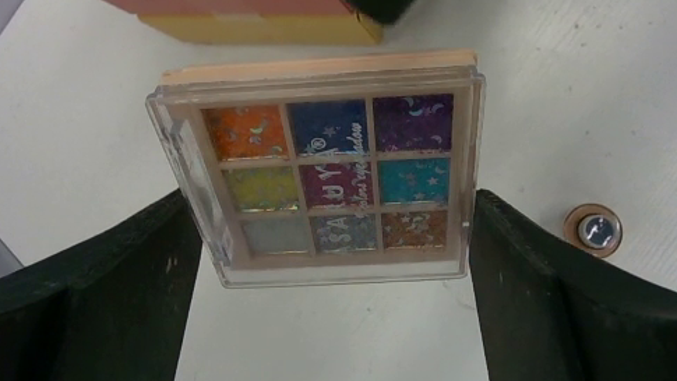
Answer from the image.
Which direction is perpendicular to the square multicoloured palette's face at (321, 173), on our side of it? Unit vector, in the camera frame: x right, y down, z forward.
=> (-0.03, 0.73, -0.68)
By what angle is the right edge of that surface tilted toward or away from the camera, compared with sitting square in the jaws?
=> 0 deg
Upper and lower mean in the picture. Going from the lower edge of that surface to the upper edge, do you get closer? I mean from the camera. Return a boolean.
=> true
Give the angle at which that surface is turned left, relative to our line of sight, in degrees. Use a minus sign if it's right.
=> 4
